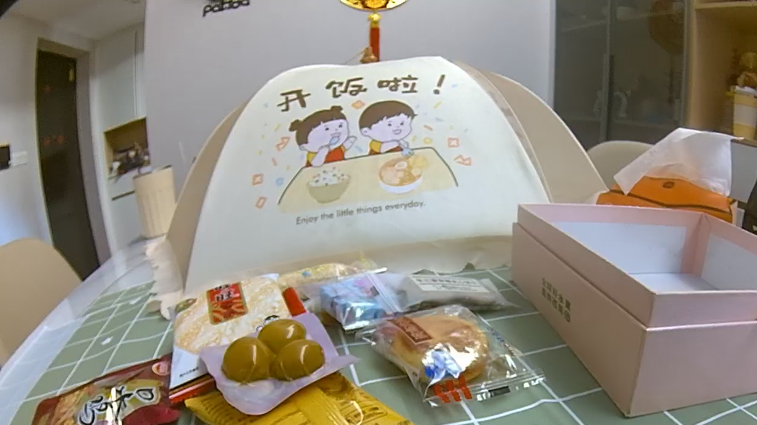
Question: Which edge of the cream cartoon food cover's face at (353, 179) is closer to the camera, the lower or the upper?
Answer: the lower edge

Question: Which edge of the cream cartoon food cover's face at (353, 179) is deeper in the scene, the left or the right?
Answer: the left edge

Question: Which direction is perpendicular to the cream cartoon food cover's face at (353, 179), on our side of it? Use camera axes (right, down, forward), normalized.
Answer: [-0.07, -0.38, -0.92]

